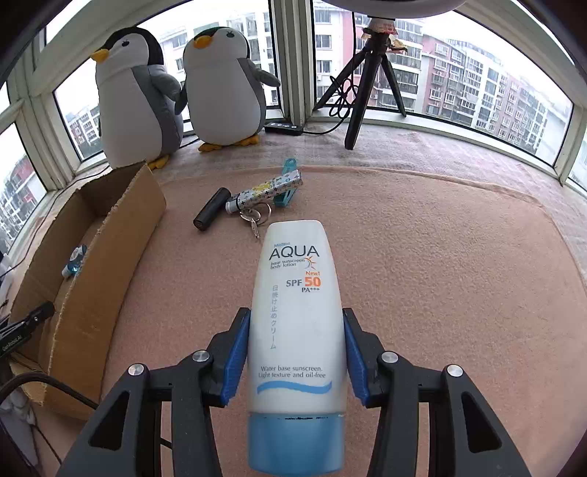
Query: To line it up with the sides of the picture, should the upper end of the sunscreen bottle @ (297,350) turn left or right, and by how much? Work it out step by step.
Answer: Ends: upper (299,220); lower (294,476)
Result: turn it left by 1°
